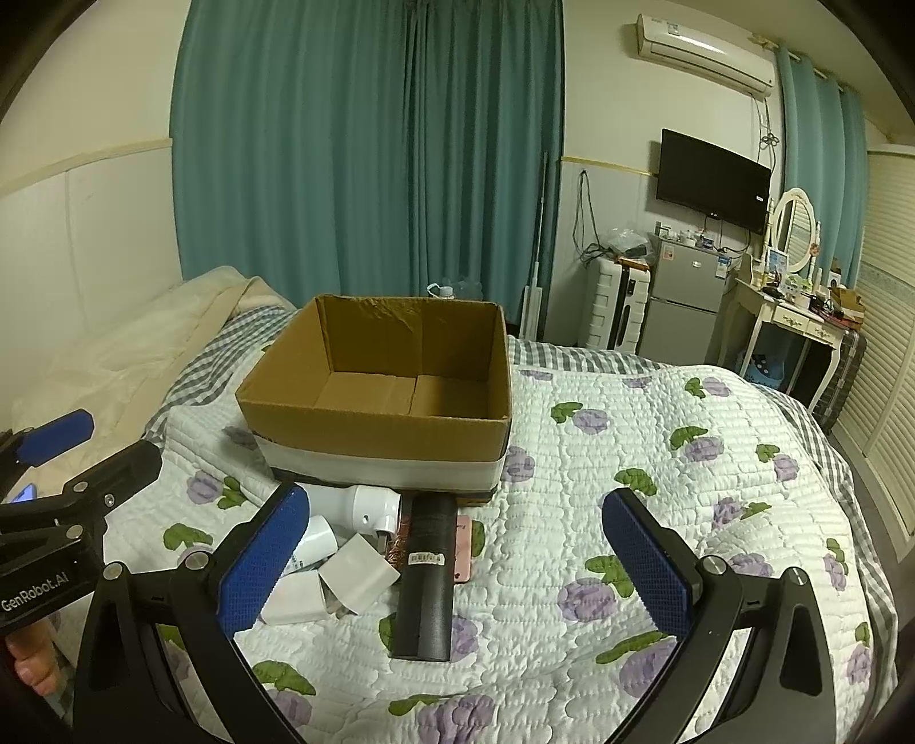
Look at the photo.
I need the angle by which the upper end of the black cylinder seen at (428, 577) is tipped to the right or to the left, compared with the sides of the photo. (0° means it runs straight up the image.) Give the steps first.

Ends: upper (435, 492); lower (421, 661)
Result: 5° right

